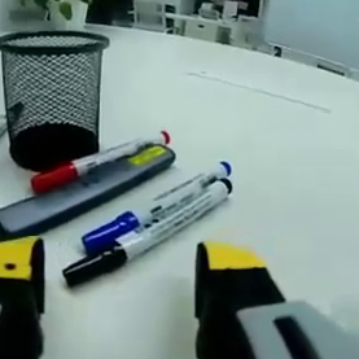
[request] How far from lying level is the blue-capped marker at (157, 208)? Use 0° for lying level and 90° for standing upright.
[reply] 1 deg.
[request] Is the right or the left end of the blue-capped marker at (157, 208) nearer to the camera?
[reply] Left.
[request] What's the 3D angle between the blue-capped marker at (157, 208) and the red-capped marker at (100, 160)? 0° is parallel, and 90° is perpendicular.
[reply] 2 deg.
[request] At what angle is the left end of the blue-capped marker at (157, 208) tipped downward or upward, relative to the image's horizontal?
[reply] 29 deg down.
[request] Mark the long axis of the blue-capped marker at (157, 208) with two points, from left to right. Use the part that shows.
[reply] (82, 245) and (229, 164)
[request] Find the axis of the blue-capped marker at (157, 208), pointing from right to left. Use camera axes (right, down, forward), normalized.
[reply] [-0.67, 0.35, -0.65]
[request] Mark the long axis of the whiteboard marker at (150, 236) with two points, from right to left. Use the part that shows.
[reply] (231, 184) and (64, 279)
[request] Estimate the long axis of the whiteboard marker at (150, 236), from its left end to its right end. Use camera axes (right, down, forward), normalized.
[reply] [0.66, -0.33, 0.67]
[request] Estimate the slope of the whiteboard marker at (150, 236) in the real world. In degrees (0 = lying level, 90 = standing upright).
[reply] 1 deg.
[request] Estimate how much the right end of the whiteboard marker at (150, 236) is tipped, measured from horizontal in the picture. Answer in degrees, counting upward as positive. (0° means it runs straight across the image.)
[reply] 30
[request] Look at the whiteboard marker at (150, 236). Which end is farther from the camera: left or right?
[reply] Right.
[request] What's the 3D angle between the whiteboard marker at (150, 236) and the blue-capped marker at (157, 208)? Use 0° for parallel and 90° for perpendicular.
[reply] 2 deg.
